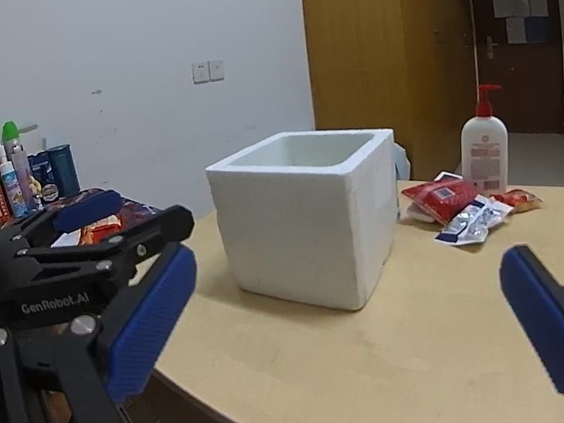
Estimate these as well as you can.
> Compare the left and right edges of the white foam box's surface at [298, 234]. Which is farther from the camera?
Left
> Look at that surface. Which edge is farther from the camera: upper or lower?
Lower
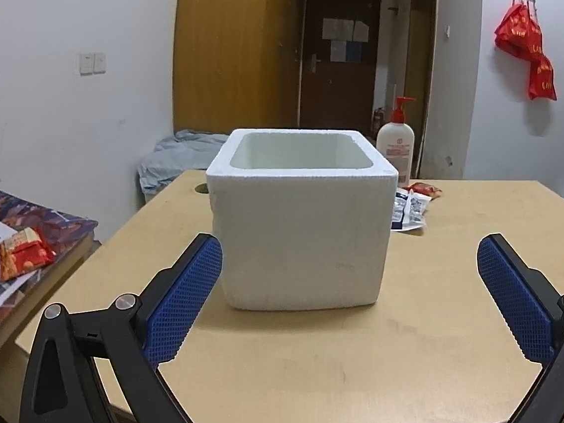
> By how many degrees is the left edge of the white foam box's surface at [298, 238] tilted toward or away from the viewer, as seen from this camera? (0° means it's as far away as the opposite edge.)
Toward by 3 degrees
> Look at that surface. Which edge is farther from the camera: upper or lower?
Lower
